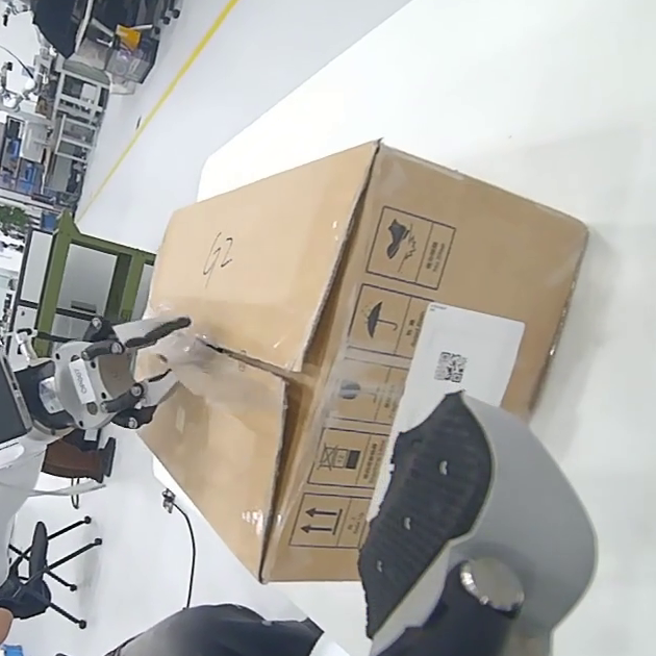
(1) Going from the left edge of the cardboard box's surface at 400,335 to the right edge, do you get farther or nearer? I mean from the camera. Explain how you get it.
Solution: Normal (right, down, forward): (0.53, 0.15, -0.83)
Result: farther
